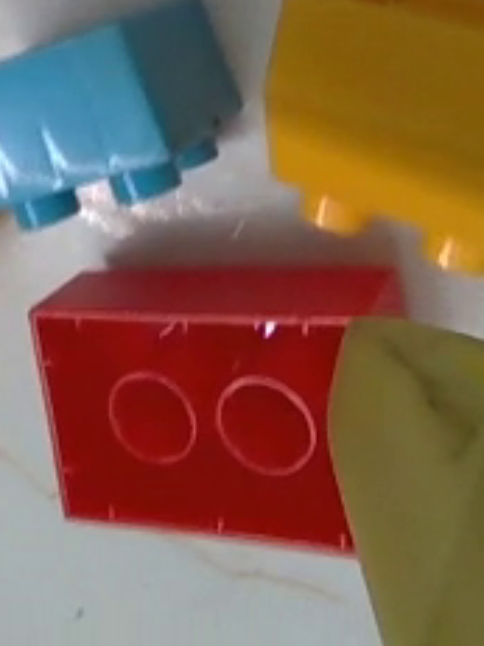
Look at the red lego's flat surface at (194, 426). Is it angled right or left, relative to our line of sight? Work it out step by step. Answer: Normal (right, down, forward): x=-0.28, y=0.32, z=-0.91
Result: left
